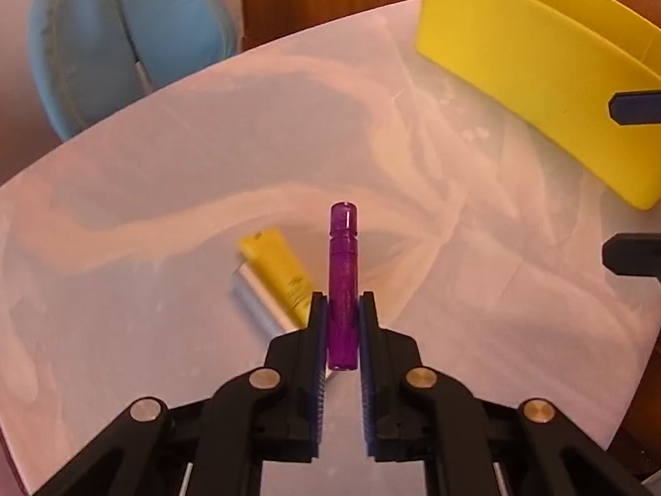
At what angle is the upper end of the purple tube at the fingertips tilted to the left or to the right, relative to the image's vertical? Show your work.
Ends: upper column 343, row 202; lower column 342, row 370
Result: 0 deg
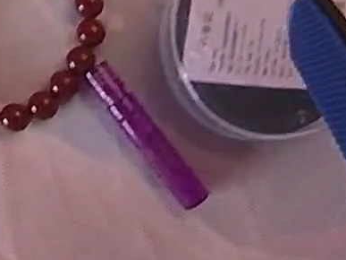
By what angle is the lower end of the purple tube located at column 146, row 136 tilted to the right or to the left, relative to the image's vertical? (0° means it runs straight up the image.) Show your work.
Ends: lower column 199, row 204; upper column 93, row 66
Result: right by 37 deg
